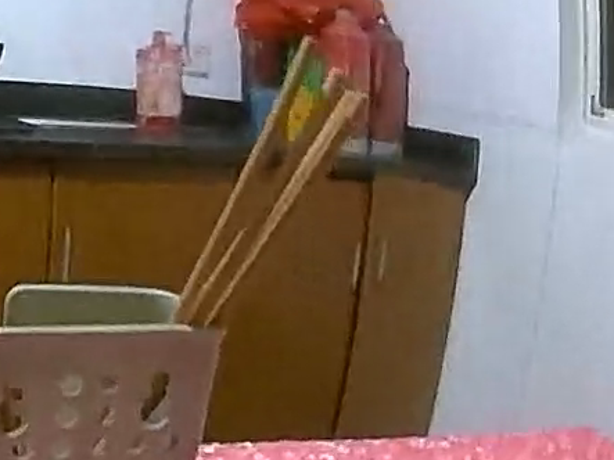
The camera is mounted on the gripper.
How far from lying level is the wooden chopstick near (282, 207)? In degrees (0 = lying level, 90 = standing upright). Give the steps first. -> Ends: upper (359, 87); lower (198, 324)
Axis, lower to upper (right, down, forward): [0.60, -0.78, -0.16]
Up: [0.15, -0.98, -0.12]
Result: 61°
